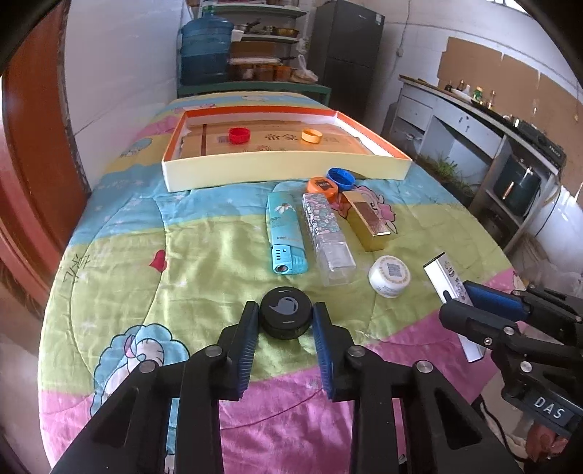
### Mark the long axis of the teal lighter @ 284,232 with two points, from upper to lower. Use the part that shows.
278,189 and 290,275

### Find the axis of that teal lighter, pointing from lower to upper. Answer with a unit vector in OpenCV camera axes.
[-0.11, -0.70, 0.70]

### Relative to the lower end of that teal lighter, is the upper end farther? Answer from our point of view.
yep

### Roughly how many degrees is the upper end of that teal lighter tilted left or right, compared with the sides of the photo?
7 deg left

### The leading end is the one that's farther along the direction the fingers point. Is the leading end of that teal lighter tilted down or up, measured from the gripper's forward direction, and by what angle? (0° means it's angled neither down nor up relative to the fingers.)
33 deg up

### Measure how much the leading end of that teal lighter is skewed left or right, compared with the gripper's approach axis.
7 deg left

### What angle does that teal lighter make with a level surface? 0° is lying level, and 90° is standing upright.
1 deg

